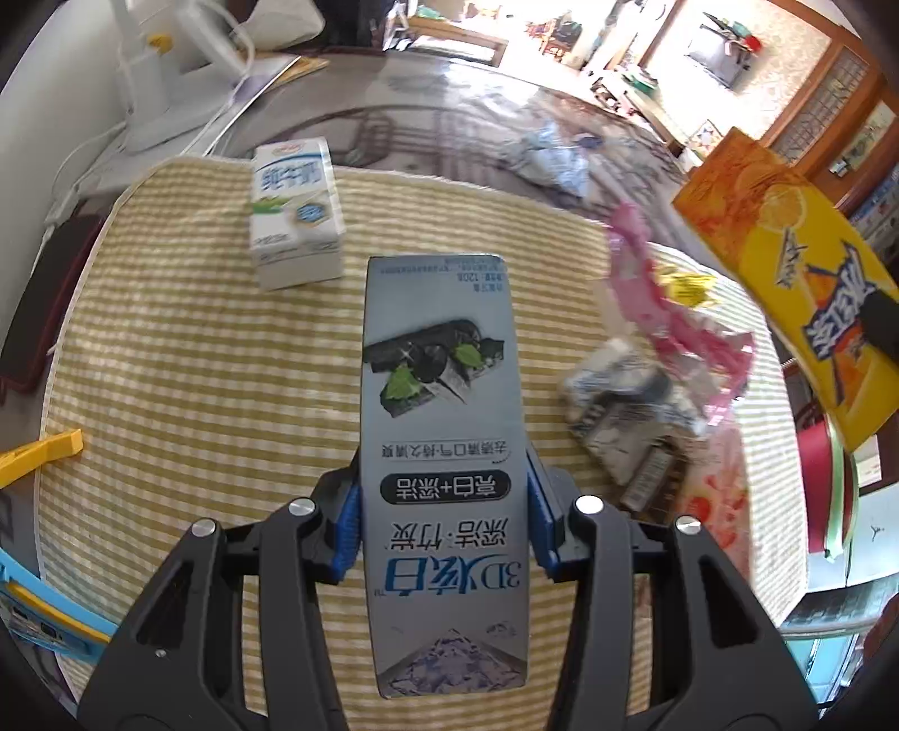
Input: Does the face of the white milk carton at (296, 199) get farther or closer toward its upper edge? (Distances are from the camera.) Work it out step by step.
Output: Normal (right, down, forward): x=0.26, y=-0.39, z=-0.88
Result: farther
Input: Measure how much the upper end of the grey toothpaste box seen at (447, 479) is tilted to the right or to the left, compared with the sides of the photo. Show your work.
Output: Ends: upper (438, 253); lower (457, 697)
Result: 2 deg to the left
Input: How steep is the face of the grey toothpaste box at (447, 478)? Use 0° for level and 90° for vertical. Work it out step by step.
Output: Normal (right, down, forward): x=0.08, y=-0.32, z=-0.95
Up: x=0.24, y=-0.38, z=-0.89
Result: 10 deg
